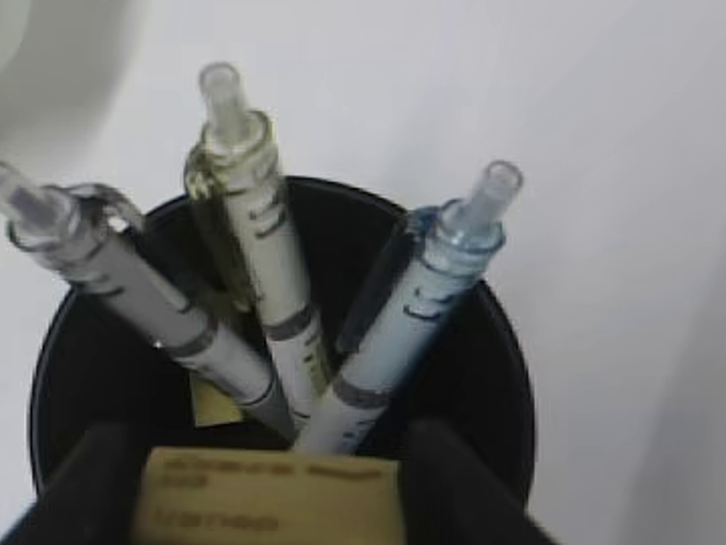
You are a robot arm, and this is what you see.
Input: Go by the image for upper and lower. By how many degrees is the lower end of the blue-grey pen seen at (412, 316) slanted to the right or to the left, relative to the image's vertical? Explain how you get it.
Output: Ends: lower (312, 462); upper (515, 166)
Result: 34° to the left
